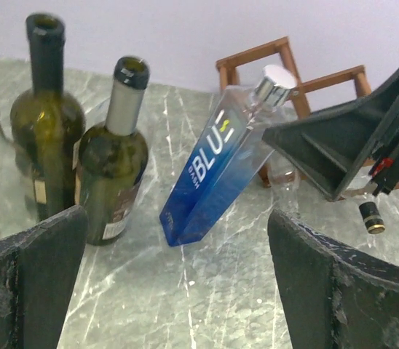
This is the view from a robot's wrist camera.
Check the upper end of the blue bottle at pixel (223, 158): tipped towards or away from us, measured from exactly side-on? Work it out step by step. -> Ends: upper (276, 64); lower (172, 246)
Axis, lower to upper (right, down, forward): [0.32, -0.63, -0.71]
Result: Towards
